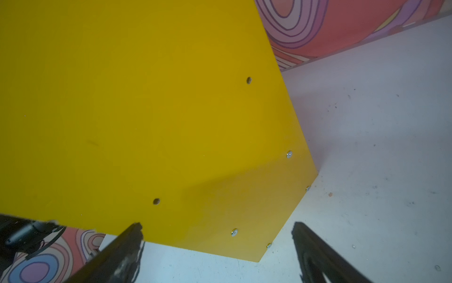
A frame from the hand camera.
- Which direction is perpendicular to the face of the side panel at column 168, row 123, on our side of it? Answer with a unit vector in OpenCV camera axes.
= [0.55, 0.38, -0.74]
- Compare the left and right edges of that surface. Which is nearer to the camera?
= Left.
